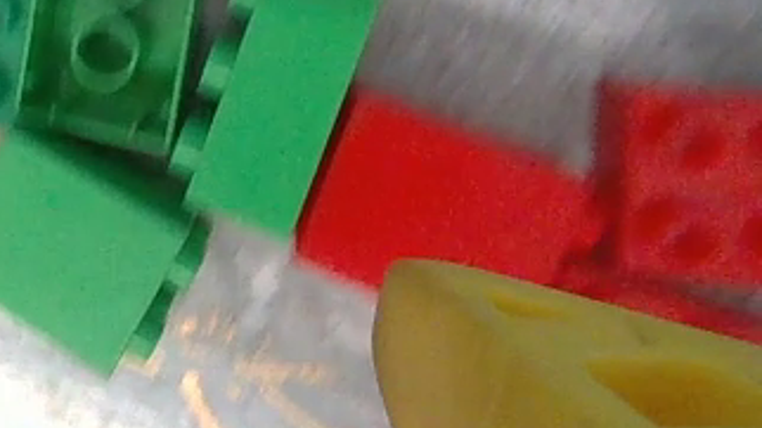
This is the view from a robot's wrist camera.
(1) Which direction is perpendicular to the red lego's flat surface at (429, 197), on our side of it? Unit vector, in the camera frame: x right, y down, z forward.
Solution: (0.07, 0.28, -0.96)
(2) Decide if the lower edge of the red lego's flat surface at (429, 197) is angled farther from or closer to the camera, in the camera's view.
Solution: farther
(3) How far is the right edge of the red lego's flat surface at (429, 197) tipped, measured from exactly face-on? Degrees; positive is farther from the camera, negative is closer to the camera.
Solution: 7
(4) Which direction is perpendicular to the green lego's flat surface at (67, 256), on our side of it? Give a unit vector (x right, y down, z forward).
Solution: (0.09, 0.31, -0.95)
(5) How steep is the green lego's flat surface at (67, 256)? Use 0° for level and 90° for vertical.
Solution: 3 degrees
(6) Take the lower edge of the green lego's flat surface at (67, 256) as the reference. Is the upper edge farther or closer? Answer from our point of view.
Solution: closer
